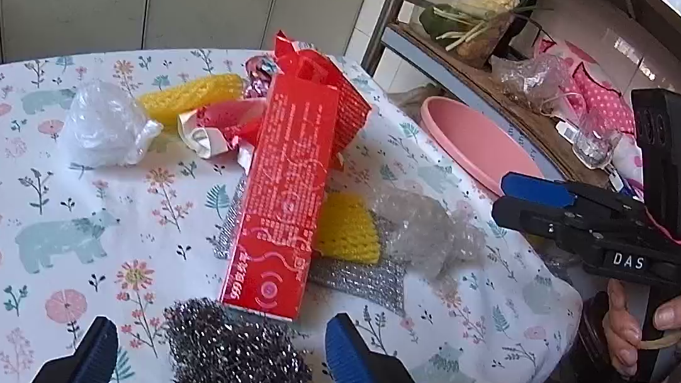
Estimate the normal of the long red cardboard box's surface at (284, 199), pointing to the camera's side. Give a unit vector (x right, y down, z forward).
(0.32, -0.28, -0.91)
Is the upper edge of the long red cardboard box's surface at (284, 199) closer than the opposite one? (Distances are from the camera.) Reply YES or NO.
NO
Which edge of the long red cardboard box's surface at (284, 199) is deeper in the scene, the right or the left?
the right edge
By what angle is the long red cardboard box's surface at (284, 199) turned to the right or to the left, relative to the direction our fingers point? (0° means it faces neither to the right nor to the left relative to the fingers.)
1° to the right
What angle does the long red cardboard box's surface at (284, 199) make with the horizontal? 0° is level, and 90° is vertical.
33°
